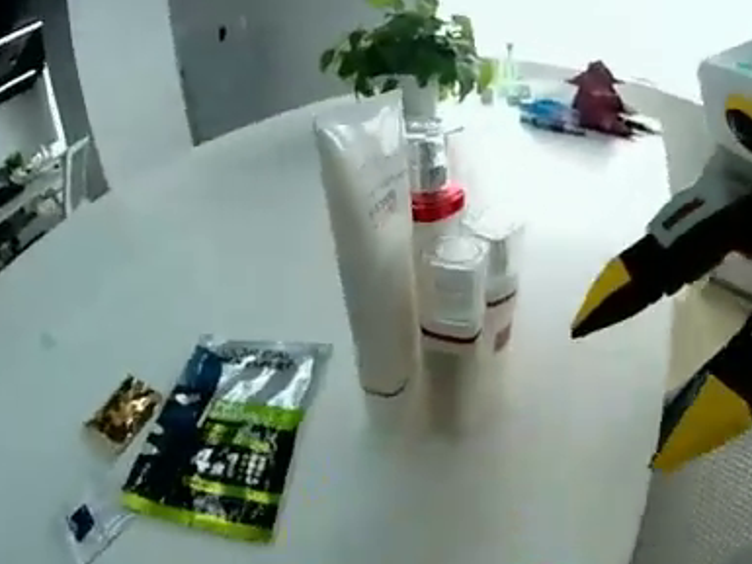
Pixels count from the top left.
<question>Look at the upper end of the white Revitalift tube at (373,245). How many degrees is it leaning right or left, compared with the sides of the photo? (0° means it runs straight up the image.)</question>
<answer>left by 7 degrees</answer>
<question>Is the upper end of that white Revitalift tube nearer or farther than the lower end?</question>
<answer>nearer</answer>
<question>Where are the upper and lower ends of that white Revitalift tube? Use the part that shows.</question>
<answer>(355,96) and (394,395)</answer>
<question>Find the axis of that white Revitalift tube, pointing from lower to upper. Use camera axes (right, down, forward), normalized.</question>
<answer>(-0.12, -0.84, -0.53)</answer>
